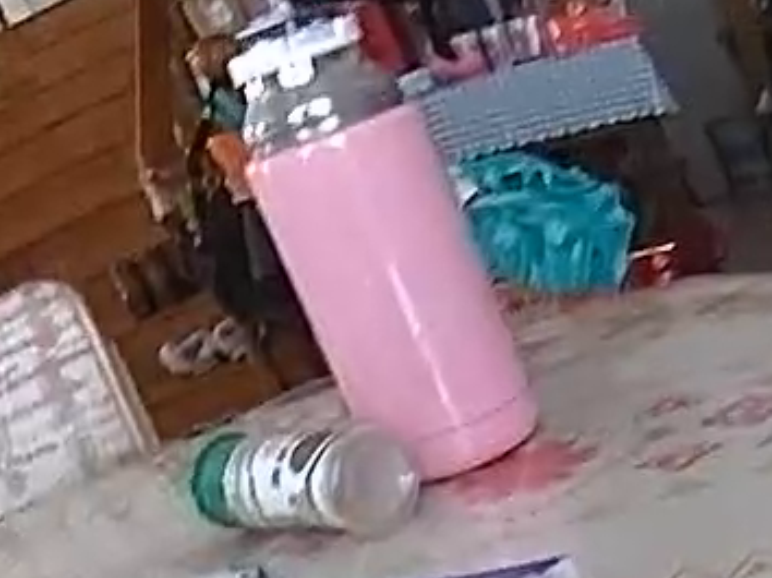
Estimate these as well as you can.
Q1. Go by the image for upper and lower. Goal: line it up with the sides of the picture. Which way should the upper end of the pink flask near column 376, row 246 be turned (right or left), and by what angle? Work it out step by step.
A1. Ends: upper column 275, row 30; lower column 473, row 467
Result: turn it 24 deg right

